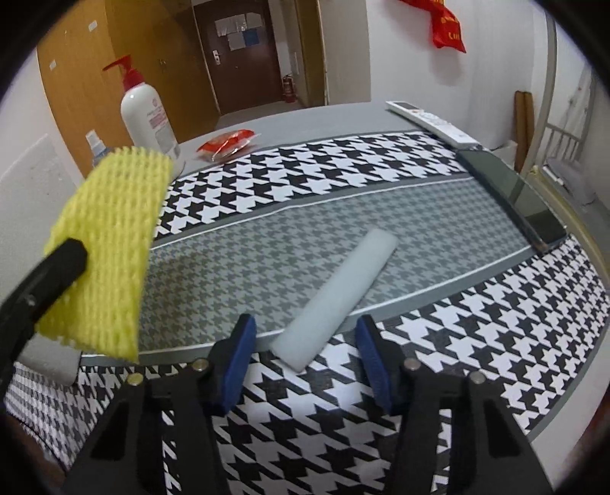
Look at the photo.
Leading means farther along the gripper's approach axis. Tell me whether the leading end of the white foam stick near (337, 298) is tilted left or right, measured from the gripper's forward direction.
Right.
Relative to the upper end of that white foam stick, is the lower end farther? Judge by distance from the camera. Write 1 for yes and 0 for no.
0
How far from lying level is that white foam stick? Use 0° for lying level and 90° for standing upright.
1°.
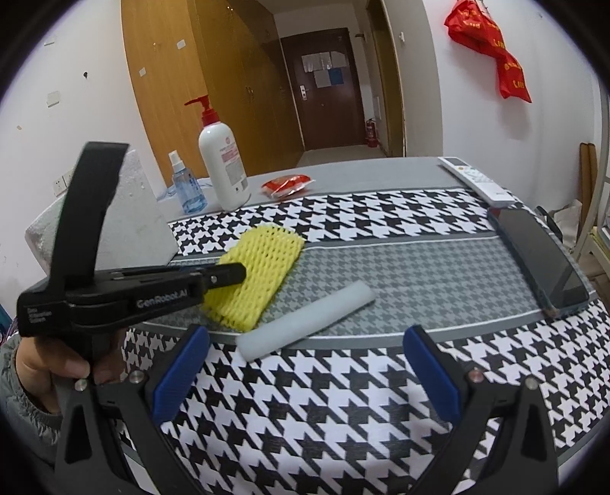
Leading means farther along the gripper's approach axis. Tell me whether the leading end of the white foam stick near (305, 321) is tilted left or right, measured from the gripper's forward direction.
Right.
